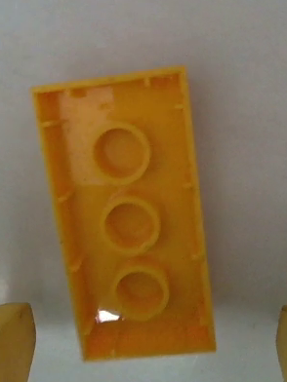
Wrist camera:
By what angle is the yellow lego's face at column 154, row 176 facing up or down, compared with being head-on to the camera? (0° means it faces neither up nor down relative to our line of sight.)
Down by 12 degrees
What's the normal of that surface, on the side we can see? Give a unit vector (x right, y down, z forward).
[-0.15, 0.25, -0.96]
